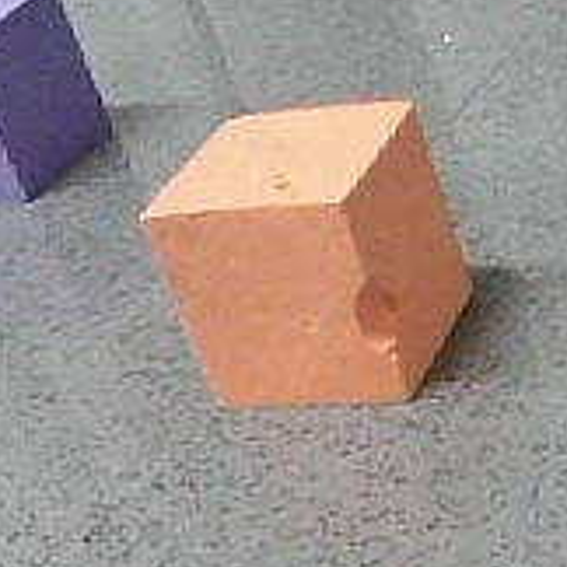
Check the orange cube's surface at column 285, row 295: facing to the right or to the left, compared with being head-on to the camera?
Left.
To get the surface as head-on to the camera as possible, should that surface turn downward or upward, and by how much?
Turn it up by 34°.
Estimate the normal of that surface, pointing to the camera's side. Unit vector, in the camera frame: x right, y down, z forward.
x=-0.39, y=0.50, z=-0.77
